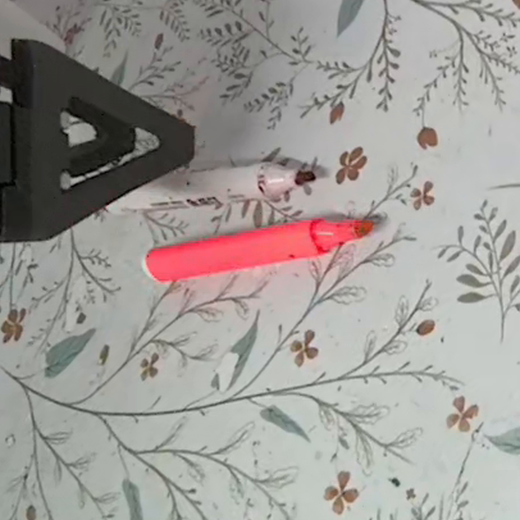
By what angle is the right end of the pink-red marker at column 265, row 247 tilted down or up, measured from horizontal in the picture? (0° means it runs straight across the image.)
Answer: 10 deg up
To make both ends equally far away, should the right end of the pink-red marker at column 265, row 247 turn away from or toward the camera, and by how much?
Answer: turn it 41 deg away from the camera
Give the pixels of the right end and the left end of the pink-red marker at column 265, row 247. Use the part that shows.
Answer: column 376, row 227 and column 145, row 269
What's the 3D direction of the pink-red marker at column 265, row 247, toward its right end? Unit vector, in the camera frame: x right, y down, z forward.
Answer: x=0.75, y=-0.13, z=-0.65
